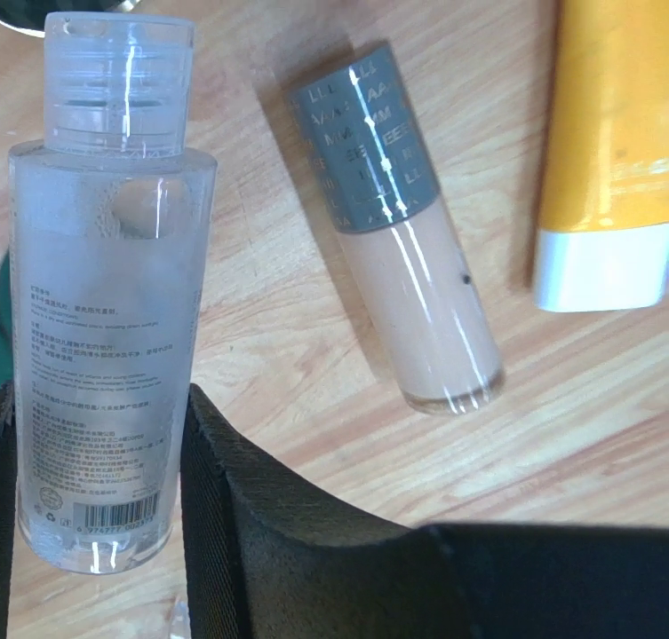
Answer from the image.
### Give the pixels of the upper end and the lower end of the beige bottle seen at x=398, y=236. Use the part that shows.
x=334, y=63 and x=462, y=413

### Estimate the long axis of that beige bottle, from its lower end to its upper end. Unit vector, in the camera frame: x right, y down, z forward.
[-0.33, -0.82, -0.46]

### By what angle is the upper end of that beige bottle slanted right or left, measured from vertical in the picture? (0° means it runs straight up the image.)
20° left

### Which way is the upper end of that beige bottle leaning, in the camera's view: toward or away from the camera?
toward

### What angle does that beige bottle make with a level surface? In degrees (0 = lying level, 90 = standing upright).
0°

